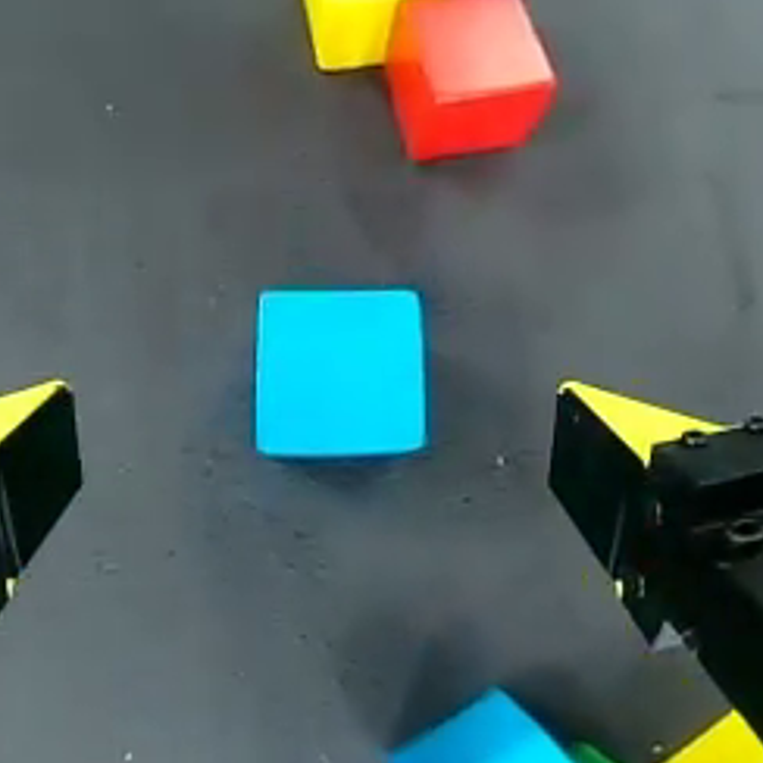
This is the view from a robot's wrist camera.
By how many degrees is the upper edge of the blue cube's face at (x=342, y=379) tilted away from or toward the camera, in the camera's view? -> 5° away from the camera
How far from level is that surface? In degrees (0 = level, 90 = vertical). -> 4°
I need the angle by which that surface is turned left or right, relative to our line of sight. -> 1° right
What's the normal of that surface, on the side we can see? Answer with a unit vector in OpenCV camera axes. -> (0.07, -0.08, -0.99)
